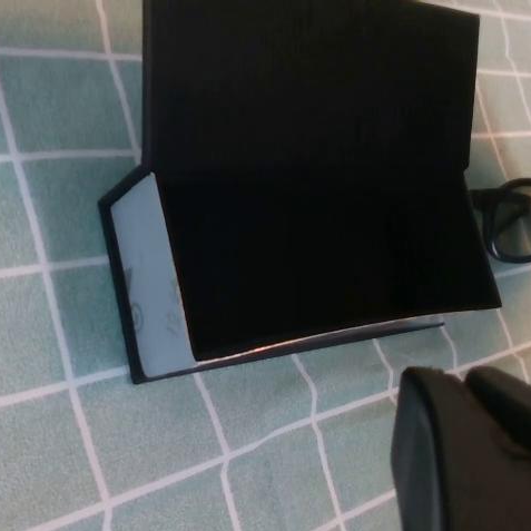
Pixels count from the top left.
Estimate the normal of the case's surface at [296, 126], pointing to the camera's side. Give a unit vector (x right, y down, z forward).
x=0.63, y=0.08, z=-0.77

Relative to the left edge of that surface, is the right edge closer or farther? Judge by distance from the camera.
Farther.

